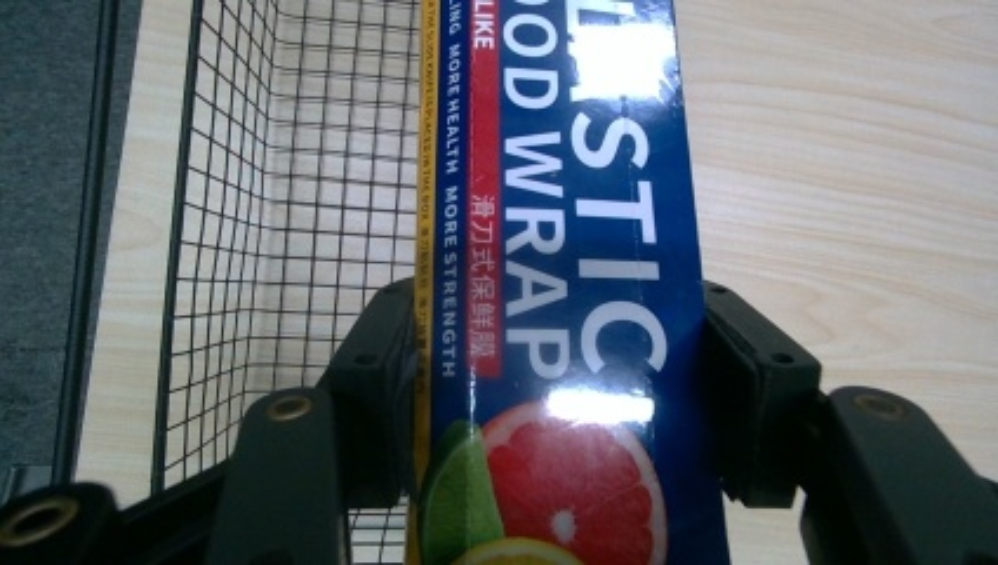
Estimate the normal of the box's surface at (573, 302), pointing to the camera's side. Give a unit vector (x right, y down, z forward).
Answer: [0.13, -0.26, -0.96]
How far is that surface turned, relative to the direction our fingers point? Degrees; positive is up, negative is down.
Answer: 32
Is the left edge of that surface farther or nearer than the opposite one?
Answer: nearer
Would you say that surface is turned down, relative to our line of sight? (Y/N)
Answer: N
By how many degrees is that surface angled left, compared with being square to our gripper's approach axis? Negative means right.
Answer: -9
